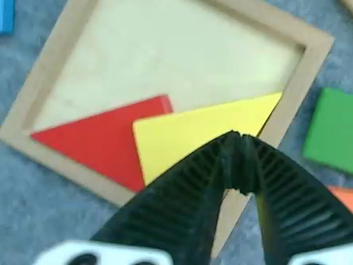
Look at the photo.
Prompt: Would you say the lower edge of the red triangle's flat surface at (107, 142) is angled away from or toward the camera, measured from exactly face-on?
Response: Away from the camera

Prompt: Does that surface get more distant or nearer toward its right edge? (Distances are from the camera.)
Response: Nearer

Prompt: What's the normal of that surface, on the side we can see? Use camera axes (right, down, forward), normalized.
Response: x=-0.29, y=0.13, z=-0.95

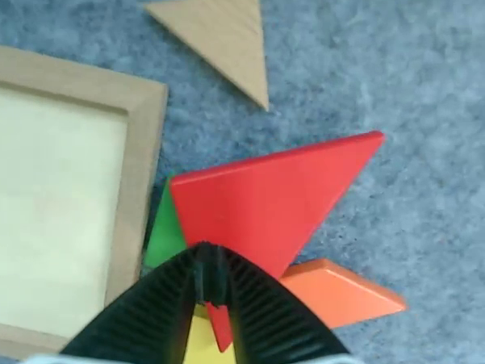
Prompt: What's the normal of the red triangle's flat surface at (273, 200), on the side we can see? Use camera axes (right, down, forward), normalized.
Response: x=0.00, y=0.34, z=-0.94

